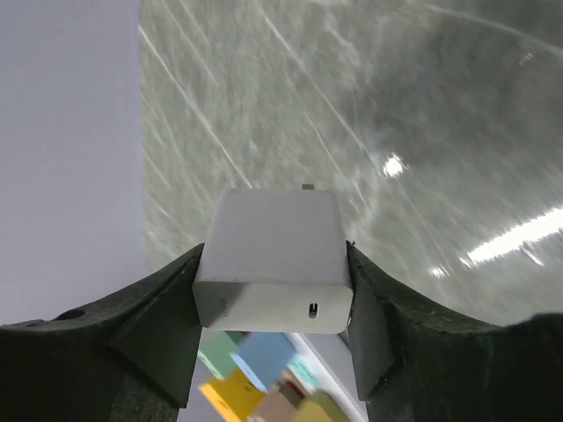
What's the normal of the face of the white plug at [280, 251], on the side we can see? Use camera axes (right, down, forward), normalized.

(-0.02, -0.79, -0.61)

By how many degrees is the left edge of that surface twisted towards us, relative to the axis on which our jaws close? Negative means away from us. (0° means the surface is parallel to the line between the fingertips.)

0

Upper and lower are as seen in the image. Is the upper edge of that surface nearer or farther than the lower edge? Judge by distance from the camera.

Farther.

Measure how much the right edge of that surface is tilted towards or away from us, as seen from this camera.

2° towards.

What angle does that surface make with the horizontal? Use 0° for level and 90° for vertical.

86°.

